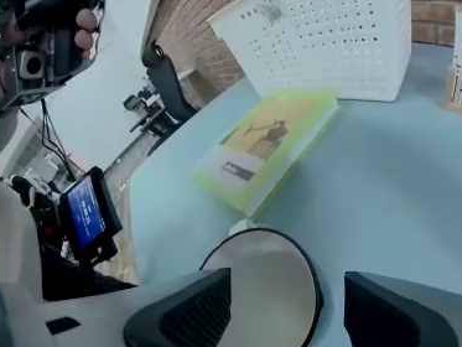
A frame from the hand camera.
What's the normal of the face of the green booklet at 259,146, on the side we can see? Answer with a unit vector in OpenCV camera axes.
[-0.52, -0.61, -0.59]
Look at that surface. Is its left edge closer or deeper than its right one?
Deeper.
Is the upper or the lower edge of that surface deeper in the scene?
Upper.
